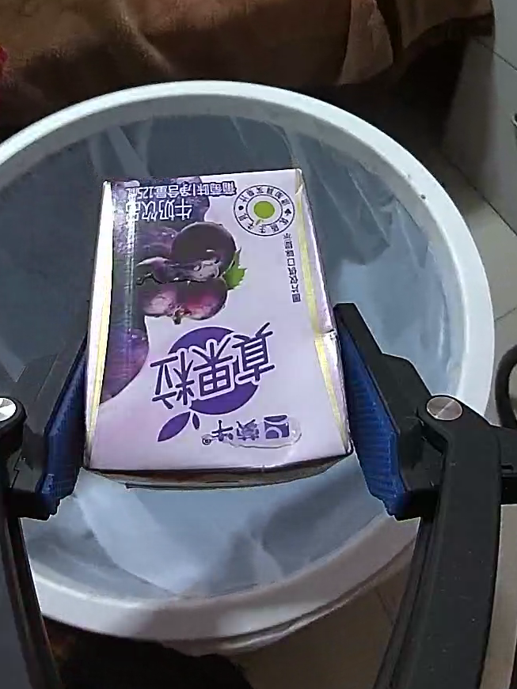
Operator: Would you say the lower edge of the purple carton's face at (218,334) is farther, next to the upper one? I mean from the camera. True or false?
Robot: False.
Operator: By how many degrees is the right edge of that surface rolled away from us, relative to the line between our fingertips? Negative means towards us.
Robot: -3
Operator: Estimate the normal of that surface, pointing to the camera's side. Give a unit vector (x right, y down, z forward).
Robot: (0.03, -0.36, -0.93)
